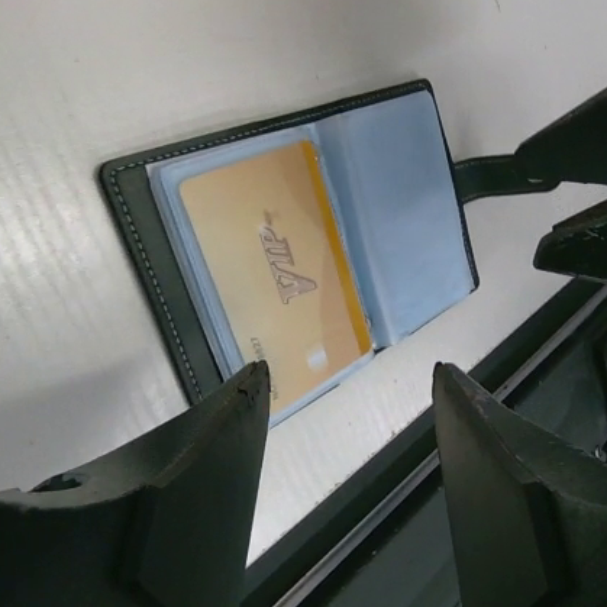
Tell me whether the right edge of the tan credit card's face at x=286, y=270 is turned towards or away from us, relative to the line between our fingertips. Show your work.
Normal (right, down, forward): x=0.60, y=0.04, z=-0.80
Line between the fingertips: x=1.00, y=0.00, z=-0.09
Result: Away from us.

